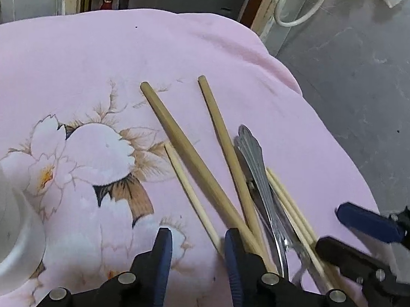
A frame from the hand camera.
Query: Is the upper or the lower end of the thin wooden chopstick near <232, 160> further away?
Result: upper
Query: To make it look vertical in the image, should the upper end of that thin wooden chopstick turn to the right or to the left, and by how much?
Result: turn it right by 20 degrees
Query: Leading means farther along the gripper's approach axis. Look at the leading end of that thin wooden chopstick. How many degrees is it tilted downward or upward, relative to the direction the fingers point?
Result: up by 43 degrees
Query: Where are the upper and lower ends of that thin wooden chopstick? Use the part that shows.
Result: <200, 76> and <260, 246>
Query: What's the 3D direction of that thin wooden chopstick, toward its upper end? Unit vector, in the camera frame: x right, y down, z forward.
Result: x=-0.22, y=-0.78, z=0.59
